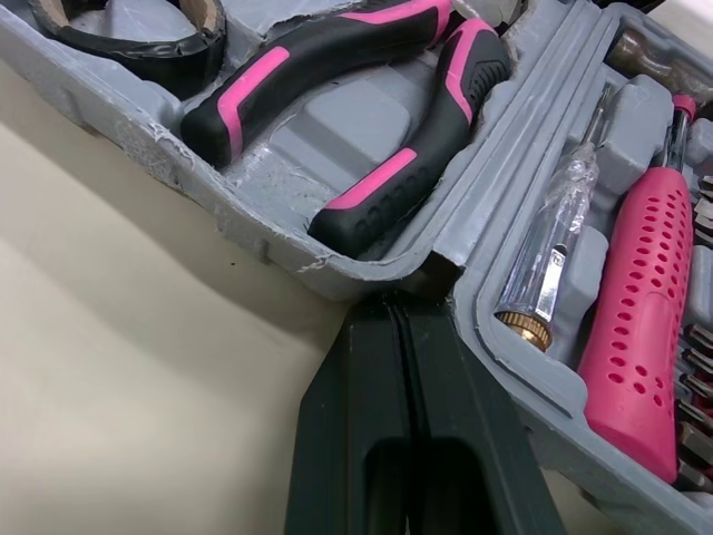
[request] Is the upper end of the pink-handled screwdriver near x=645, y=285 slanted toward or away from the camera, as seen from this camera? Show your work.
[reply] Ends: upper x=678, y=97; lower x=612, y=464
Axis, lower to upper (right, down, forward): (0.49, -0.68, 0.55)
Result: Away from the camera.
